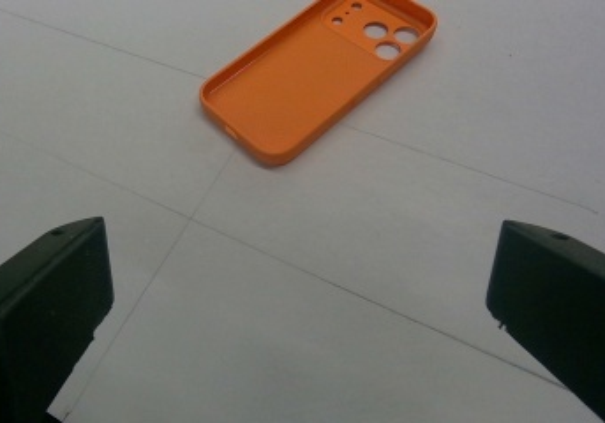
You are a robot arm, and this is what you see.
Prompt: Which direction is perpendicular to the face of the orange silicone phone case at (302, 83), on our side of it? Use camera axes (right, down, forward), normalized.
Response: (0.03, -0.43, -0.90)

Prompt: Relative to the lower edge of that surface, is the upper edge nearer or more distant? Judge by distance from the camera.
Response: More distant.

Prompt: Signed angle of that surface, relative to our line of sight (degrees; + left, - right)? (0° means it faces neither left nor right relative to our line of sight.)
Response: -2

